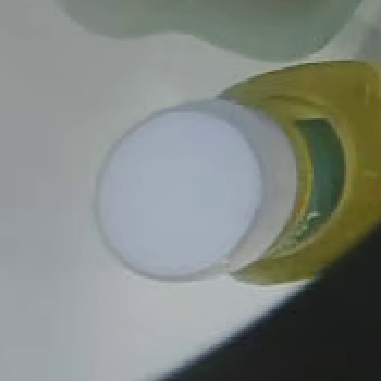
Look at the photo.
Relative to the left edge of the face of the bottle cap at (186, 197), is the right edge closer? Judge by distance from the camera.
yes

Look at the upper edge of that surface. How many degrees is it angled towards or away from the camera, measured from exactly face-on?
towards by 3 degrees

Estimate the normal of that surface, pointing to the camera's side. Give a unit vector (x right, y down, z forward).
[-0.38, 0.05, -0.93]

